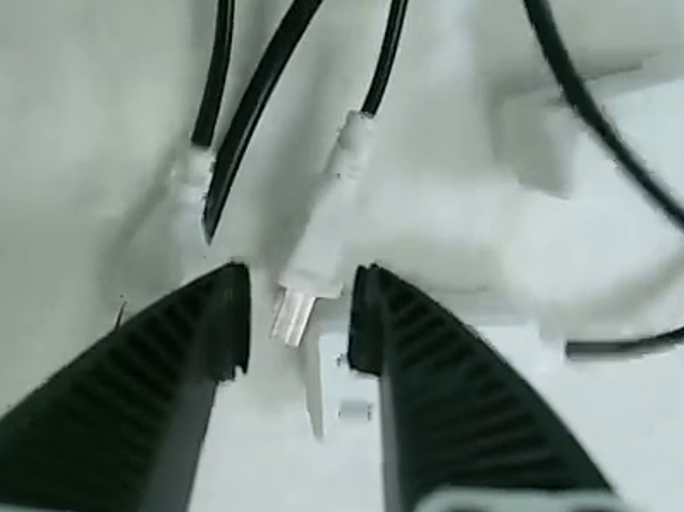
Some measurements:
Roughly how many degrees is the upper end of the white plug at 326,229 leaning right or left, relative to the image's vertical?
19° right
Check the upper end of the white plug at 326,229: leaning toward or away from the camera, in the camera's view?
toward the camera
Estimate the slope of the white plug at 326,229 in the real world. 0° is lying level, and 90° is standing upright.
4°
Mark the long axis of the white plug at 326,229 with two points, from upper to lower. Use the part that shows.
366,115 and 286,344
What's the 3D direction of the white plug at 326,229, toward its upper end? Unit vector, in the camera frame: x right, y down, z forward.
[0.33, -0.91, -0.25]
